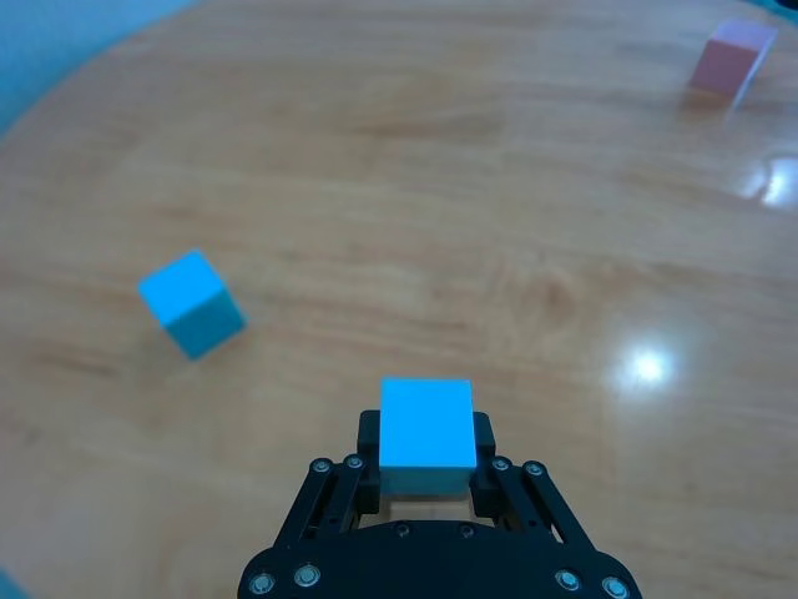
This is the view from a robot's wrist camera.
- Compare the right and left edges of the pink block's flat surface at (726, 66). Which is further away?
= The left edge.
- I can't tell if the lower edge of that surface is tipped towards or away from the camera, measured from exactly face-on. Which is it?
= Away from the camera.
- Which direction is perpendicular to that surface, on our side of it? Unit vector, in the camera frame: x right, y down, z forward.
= (-0.66, 0.65, -0.38)
